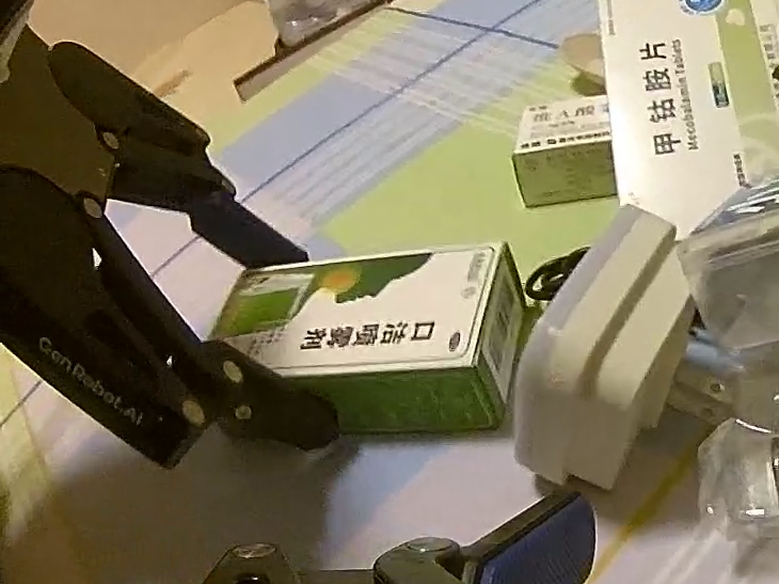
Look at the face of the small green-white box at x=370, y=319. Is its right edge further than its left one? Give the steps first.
Normal (right, down, forward): (-0.36, -0.71, -0.61)
Result: no

